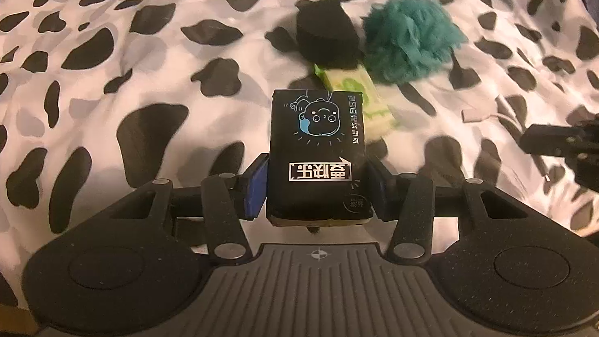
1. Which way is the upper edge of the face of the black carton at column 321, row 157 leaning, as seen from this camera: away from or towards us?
away
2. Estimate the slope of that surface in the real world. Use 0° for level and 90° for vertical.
10°
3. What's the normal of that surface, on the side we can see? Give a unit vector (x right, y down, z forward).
[-0.02, -0.31, -0.95]
